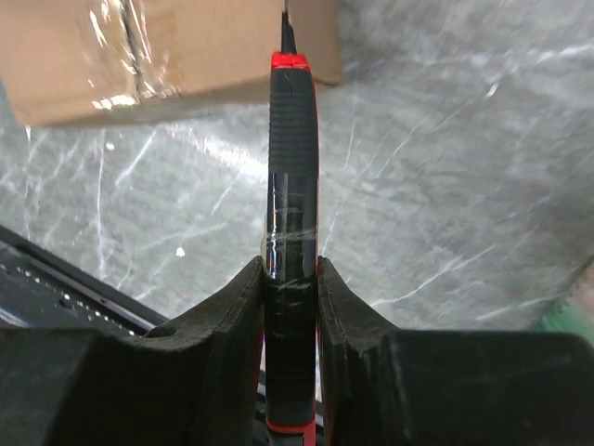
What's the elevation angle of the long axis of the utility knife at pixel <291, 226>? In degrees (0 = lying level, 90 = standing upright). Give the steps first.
Ends: lower <289, 445>; upper <294, 9>
Axis, upper to lower (right, down, forward): x=-0.01, y=1.00, z=-0.02
Up: x=-0.29, y=0.29, z=-0.91
Result: 18 deg
